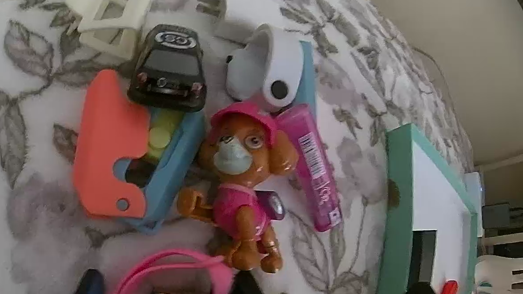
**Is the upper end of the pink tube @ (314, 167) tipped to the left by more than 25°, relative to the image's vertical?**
no

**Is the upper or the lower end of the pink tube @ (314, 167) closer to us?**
the upper end

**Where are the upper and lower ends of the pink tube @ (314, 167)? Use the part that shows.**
(293, 106) and (329, 229)

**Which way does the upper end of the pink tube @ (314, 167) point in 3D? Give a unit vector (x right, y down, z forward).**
[-0.36, -0.83, -0.43]

